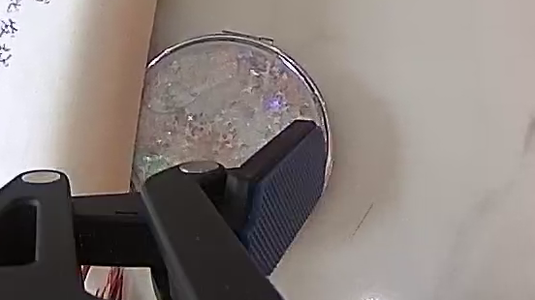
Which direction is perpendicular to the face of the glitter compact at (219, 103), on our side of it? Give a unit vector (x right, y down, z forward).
[-0.06, -0.26, -0.96]
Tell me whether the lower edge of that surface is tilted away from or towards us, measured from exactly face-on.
towards us
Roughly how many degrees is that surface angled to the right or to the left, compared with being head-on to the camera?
7° to the left
